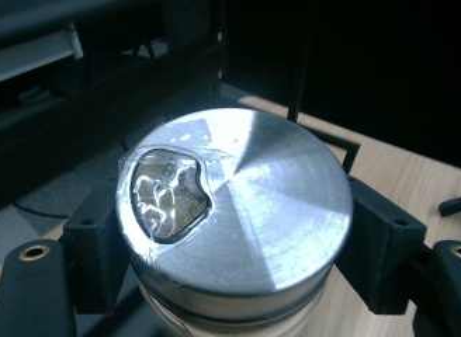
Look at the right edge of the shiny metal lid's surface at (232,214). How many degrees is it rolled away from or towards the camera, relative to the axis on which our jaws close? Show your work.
Normal (right, down, forward): x=0.05, y=-0.65, z=-0.76
Line between the fingertips: x=1.00, y=0.00, z=0.10
Result: 1 degree towards the camera.
